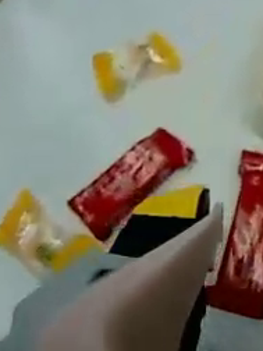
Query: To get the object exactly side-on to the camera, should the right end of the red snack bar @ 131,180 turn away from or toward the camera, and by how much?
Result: Turn it 3° toward the camera
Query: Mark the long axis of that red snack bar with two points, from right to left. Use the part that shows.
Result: 178,135 and 84,223
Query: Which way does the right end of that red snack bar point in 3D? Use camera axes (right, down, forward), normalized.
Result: [0.73, -0.68, 0.06]
